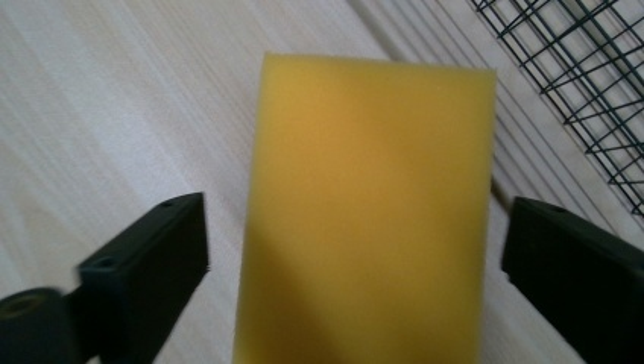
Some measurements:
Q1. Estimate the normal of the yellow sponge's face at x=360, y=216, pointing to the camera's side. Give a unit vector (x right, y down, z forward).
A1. [-0.02, -0.03, -1.00]

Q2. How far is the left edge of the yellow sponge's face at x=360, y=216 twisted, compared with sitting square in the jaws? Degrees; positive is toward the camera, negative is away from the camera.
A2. -2

